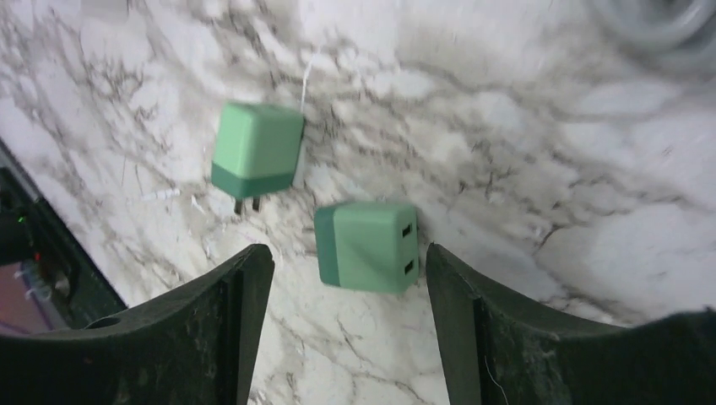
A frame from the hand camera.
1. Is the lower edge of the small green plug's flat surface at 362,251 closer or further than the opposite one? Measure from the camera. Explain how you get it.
Normal (right, down, forward): x=-0.46, y=0.16, z=-0.87
Result: further
